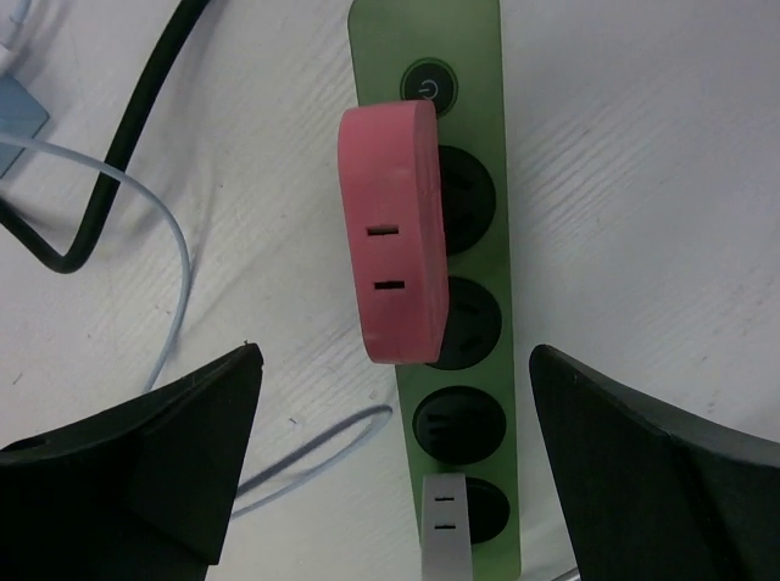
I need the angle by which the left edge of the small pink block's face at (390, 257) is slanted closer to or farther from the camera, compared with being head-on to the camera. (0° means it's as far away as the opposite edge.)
farther from the camera by 5 deg
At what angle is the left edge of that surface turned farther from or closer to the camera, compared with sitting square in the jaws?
farther from the camera by 3 deg
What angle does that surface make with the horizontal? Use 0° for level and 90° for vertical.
2 deg
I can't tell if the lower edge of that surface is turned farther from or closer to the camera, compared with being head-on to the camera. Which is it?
farther from the camera
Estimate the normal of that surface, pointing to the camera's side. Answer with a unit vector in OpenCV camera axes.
[-0.08, 0.35, -0.94]
